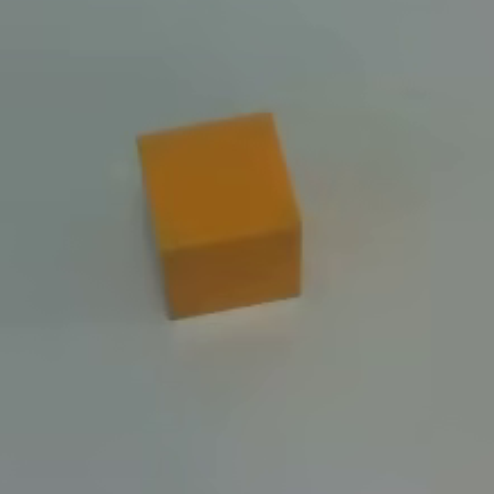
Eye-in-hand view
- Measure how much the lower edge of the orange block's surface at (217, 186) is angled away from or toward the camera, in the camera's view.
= Toward the camera by 32°.
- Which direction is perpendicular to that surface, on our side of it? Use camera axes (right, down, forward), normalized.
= [-0.01, -0.49, -0.87]
